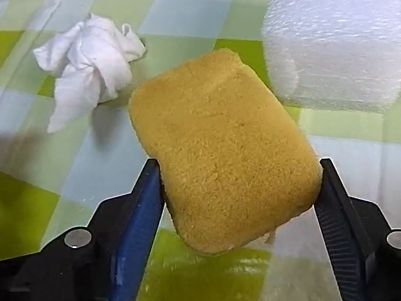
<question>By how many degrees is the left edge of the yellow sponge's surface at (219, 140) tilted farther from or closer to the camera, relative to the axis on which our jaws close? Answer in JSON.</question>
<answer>{"direction": "farther", "degrees": 7}</answer>
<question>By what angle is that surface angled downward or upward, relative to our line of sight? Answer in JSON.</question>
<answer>{"direction": "up", "degrees": 26}</answer>
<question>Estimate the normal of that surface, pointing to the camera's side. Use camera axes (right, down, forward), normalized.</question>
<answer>x=-0.20, y=-0.42, z=-0.89</answer>
